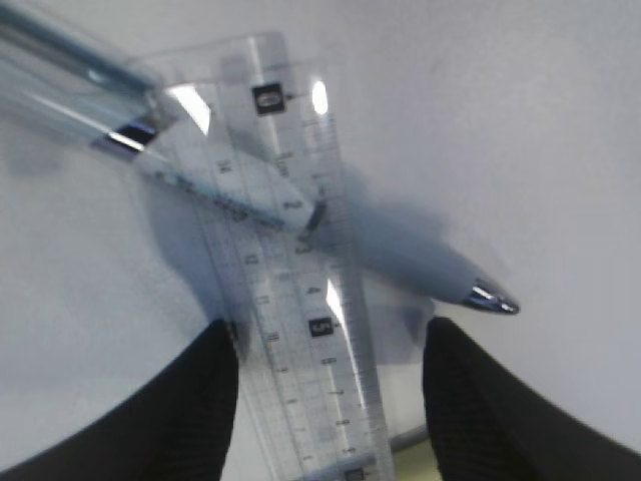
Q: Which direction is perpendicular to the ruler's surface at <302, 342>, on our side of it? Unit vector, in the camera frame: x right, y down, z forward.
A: [-0.01, 0.54, -0.84]
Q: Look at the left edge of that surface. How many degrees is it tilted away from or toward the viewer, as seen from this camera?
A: 3 degrees away from the viewer.
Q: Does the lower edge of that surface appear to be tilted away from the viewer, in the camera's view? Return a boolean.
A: True
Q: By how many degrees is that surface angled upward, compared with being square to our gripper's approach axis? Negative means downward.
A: -9
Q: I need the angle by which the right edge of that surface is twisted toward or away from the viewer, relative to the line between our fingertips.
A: 0 degrees.
